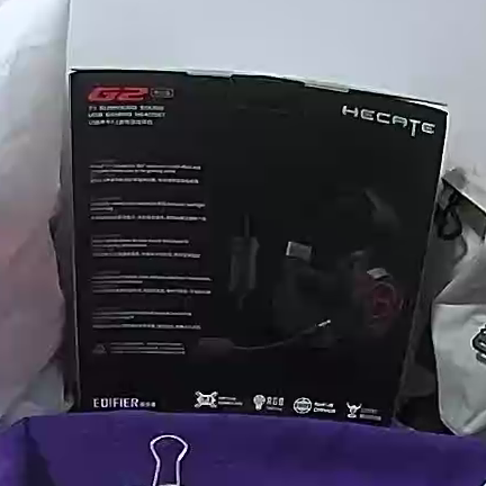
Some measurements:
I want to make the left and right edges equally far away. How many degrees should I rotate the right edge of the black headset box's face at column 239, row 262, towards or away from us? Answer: Turn it towards us by 8°
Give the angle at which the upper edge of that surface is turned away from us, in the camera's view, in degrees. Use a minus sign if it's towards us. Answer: -13
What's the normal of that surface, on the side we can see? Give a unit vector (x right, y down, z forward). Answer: (0.13, 0.20, -0.97)
